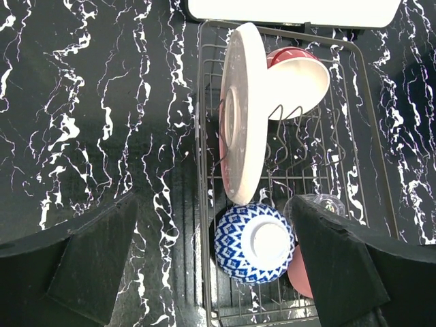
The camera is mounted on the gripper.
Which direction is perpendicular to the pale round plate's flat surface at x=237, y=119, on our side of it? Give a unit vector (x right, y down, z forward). (-0.99, 0.00, -0.13)
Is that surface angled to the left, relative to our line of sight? yes
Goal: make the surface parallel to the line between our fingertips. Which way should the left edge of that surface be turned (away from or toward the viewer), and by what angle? turn it toward the viewer by 82 deg
